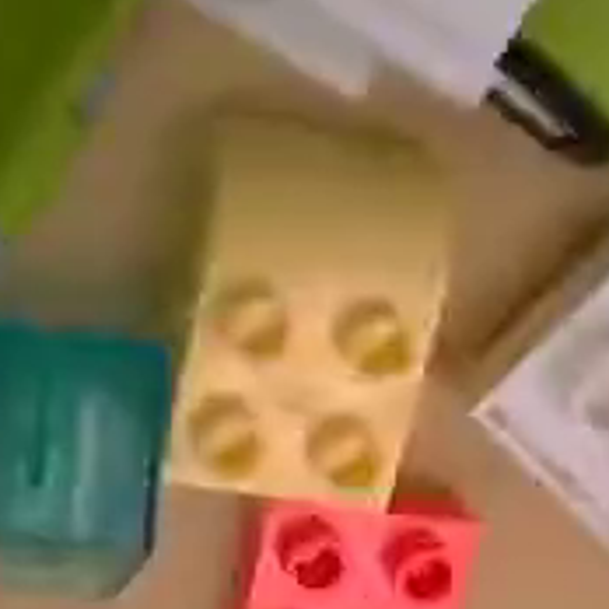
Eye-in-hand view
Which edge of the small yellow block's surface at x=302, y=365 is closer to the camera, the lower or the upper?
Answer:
upper
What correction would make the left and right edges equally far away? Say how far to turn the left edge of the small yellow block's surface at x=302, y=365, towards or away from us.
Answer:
turn it away from us by 15 deg
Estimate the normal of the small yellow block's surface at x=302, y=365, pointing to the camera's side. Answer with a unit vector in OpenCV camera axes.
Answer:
x=0.25, y=0.22, z=-0.94
